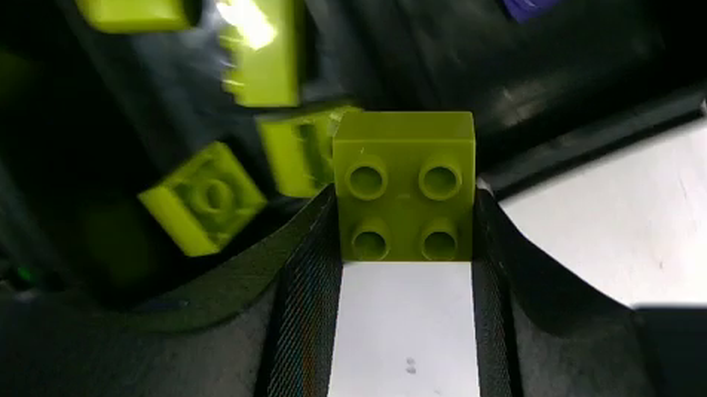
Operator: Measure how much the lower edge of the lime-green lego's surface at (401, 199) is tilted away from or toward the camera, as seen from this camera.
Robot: away by 24°
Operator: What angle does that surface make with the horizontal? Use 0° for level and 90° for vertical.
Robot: 6°
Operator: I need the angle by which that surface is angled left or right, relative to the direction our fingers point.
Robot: left by 1°
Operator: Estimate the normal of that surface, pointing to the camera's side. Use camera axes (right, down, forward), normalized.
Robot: [-0.14, 0.40, -0.90]
